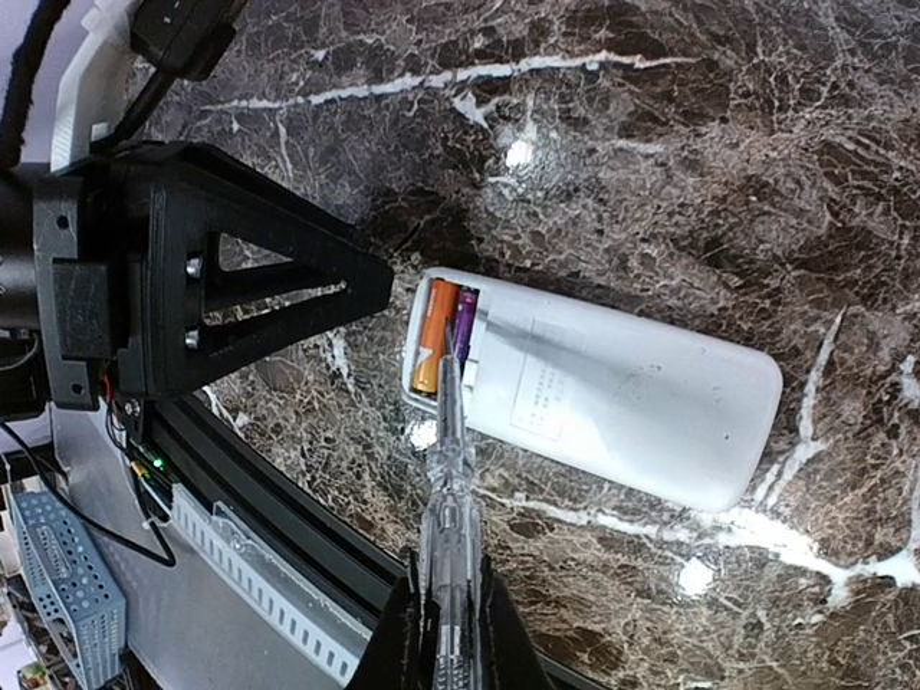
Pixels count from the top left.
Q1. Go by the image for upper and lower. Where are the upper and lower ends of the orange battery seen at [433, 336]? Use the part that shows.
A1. [445, 280] and [422, 392]

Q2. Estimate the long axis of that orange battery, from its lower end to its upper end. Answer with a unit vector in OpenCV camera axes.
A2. x=0.22, y=-0.95, z=-0.22

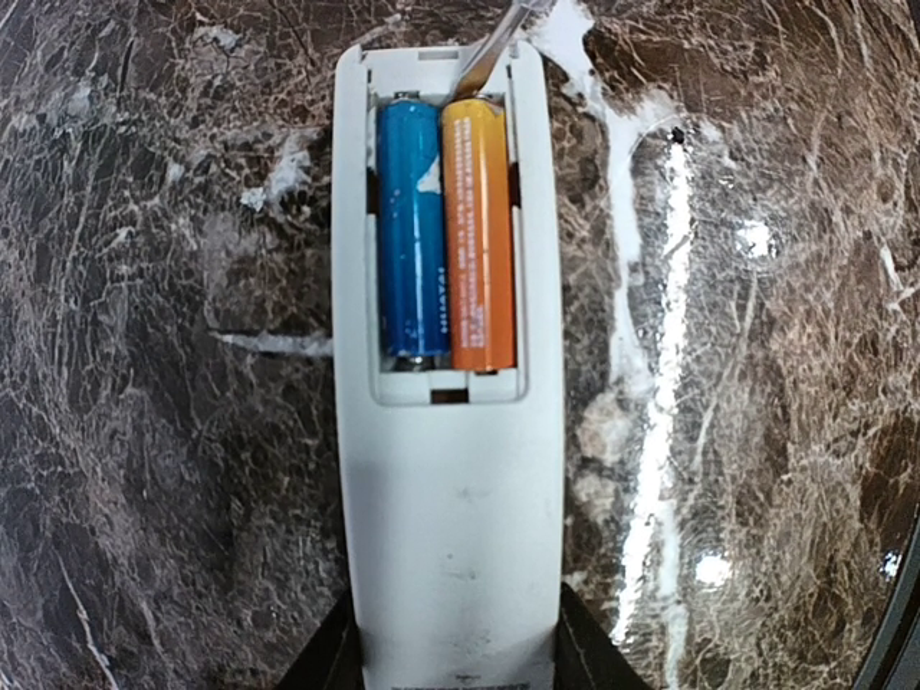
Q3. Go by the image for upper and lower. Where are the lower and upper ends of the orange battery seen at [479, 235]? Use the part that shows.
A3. [484, 371] and [471, 99]

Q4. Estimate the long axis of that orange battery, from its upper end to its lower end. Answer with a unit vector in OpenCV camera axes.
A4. x=0.04, y=1.00, z=0.01

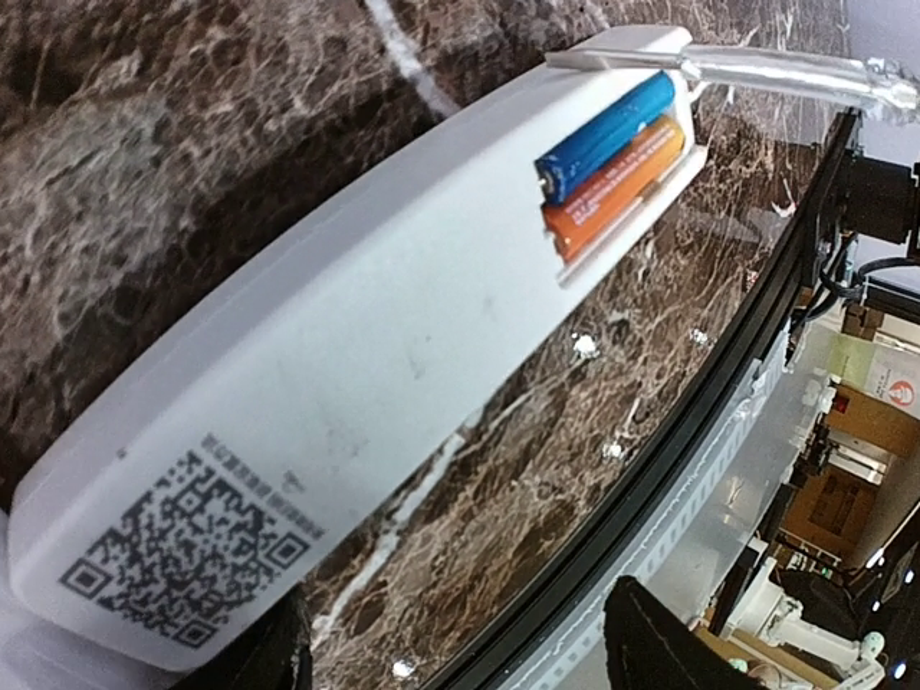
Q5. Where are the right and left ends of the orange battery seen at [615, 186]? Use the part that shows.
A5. [680, 127] and [551, 245]

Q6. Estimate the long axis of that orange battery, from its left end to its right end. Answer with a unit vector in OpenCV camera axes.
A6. x=0.70, y=-0.66, z=0.27

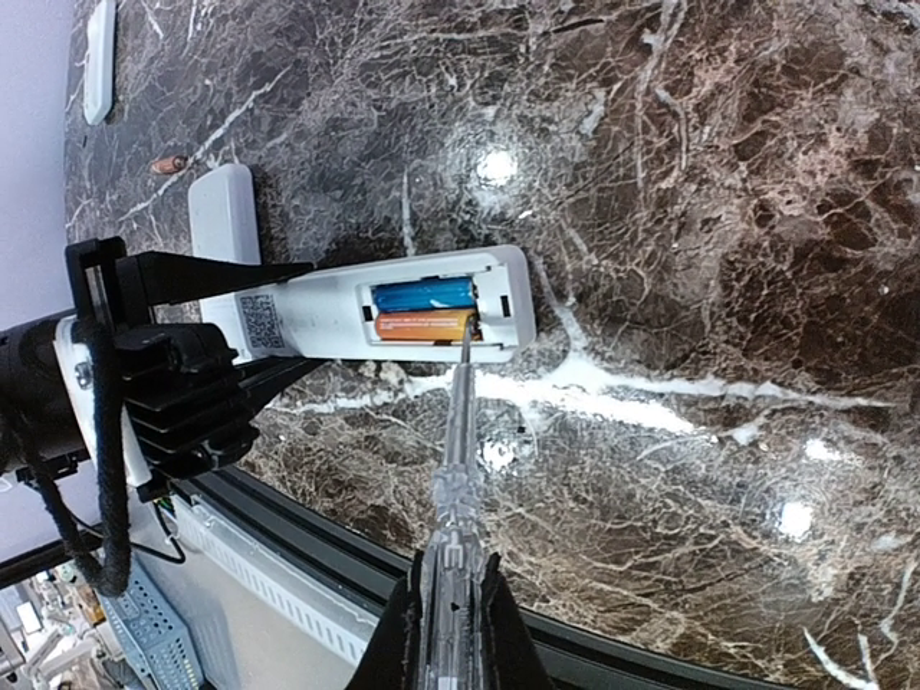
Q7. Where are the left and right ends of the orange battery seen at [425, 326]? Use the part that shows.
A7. [375, 328] and [475, 323]

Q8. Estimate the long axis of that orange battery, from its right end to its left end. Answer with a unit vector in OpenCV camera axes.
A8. x=-0.84, y=0.02, z=0.54

